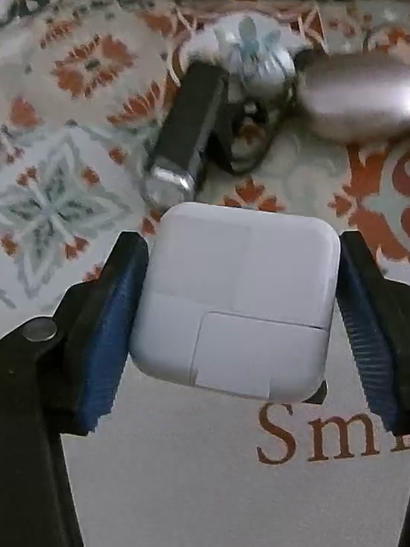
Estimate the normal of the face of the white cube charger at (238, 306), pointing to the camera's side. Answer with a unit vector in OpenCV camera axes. [-0.17, -0.27, -0.95]
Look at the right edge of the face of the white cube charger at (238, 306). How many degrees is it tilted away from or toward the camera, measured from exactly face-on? toward the camera by 6 degrees
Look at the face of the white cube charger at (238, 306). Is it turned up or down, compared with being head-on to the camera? up
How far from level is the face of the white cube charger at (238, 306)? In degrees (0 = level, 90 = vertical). 7 degrees
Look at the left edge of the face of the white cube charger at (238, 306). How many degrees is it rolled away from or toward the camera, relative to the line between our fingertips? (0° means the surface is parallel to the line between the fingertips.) away from the camera by 7 degrees
